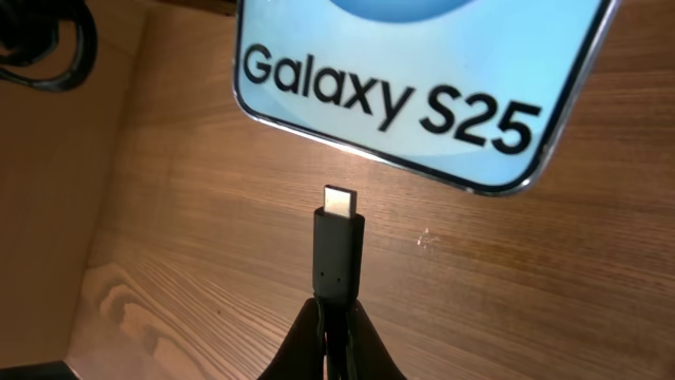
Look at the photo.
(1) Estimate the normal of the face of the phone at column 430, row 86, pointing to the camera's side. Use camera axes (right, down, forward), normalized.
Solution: (-0.43, 0.19, -0.88)
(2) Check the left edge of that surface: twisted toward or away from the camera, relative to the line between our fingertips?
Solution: Away
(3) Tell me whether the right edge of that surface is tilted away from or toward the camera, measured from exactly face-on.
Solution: Toward
